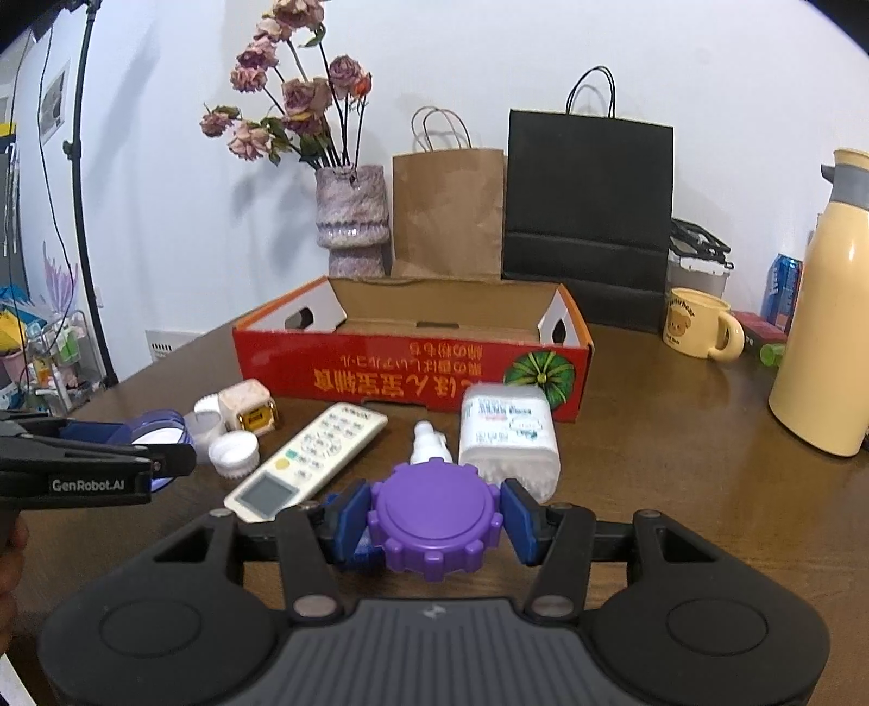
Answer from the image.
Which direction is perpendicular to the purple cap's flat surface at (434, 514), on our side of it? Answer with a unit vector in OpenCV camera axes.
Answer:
x=-0.02, y=-0.86, z=-0.52
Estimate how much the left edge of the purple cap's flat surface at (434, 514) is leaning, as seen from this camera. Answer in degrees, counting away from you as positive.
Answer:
1
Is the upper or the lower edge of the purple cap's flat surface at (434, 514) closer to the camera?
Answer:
Lower
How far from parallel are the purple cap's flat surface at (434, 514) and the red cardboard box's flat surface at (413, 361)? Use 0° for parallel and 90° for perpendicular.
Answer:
84°
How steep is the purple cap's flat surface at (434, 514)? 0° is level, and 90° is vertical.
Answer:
8°
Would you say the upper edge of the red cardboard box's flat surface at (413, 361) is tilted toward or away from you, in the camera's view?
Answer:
Toward
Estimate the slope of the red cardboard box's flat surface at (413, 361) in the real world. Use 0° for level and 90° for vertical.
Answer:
87°
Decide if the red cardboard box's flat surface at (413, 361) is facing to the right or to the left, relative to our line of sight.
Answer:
Left
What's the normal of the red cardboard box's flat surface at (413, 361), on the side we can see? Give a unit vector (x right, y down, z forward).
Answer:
x=-0.18, y=0.43, z=-0.89
